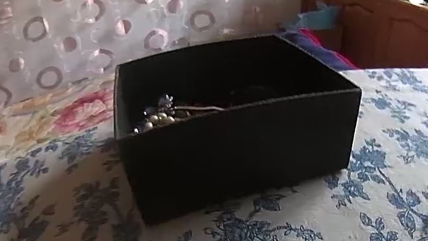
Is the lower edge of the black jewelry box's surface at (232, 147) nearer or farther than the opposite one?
farther
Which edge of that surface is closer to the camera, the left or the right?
the left edge
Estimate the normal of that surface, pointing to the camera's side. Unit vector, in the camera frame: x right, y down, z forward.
(0.26, 0.44, -0.86)
